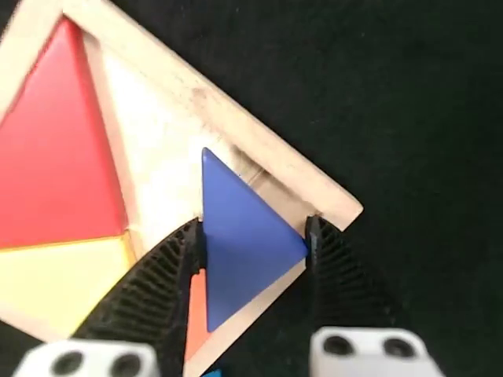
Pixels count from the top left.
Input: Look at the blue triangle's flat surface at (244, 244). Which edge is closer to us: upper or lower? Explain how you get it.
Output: Normal (right, down, forward): (-0.01, 0.30, -0.95)
Result: the upper edge
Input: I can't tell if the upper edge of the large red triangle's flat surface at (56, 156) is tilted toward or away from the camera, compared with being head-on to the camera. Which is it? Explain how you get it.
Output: Normal (right, down, forward): (0.04, 0.37, -0.93)
Result: toward the camera
